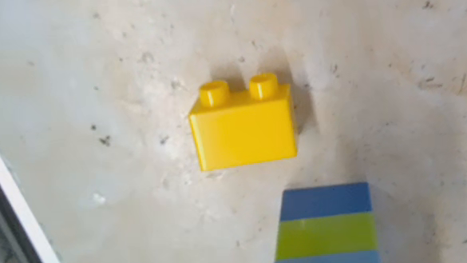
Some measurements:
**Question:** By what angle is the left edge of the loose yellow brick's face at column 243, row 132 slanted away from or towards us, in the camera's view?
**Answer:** Away by 9°

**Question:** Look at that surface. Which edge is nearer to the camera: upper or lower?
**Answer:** Upper

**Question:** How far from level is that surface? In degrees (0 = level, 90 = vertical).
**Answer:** 1°

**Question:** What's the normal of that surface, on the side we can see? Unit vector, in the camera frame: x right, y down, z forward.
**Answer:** [-0.16, 0.41, -0.90]

